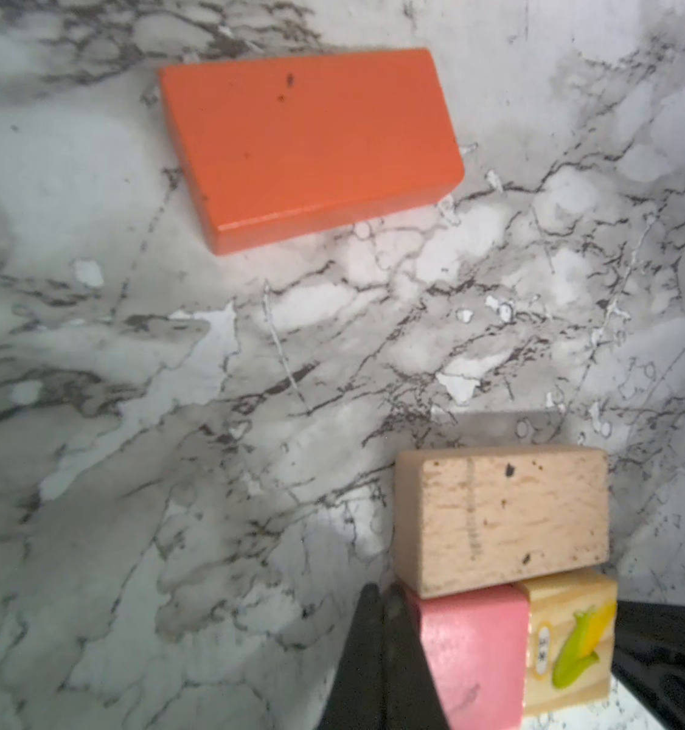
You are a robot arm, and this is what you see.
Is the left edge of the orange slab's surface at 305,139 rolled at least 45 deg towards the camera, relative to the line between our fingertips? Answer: No.
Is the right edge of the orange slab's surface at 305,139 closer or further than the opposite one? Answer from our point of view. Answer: Further.
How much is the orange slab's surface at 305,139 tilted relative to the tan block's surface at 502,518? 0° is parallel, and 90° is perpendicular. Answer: 1 deg.
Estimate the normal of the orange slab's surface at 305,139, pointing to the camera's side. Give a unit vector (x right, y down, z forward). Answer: x=0.30, y=-0.06, z=-0.95
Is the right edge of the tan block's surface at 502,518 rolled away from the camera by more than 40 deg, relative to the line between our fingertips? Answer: No.
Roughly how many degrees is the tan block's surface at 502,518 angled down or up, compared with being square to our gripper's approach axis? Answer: Up by 28 deg.
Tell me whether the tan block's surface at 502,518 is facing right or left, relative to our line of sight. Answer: Right.
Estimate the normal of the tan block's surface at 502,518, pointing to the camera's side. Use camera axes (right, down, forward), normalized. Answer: x=0.30, y=-0.04, z=-0.95
